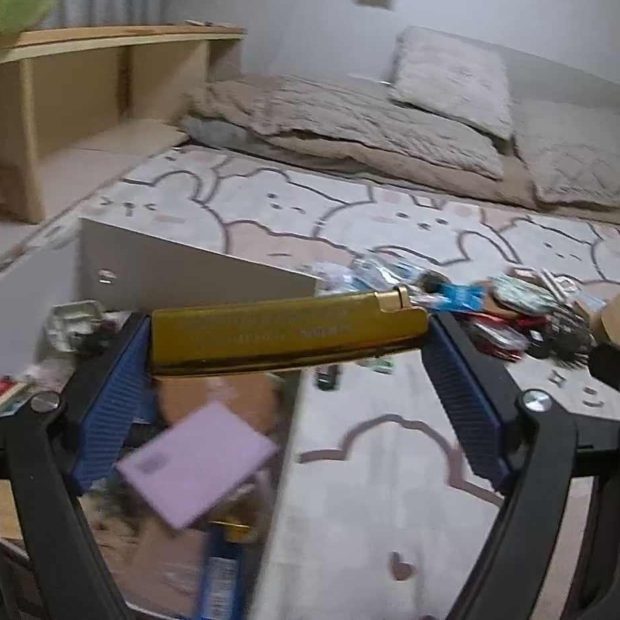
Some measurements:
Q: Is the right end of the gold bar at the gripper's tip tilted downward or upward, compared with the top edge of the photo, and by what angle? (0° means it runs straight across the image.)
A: 7 degrees up.
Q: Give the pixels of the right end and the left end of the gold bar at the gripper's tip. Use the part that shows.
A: (427, 314) and (149, 346)
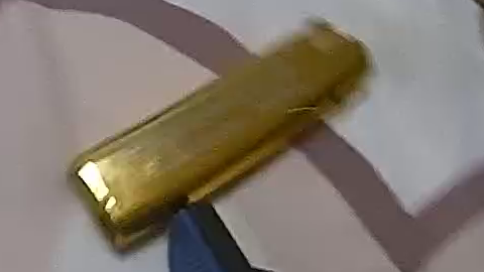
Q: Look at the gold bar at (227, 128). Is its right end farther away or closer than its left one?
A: Farther away.
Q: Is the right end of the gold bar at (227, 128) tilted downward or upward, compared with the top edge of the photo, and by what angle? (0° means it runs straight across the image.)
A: 32 degrees up.
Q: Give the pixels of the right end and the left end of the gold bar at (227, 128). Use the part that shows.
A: (362, 39) and (88, 210)
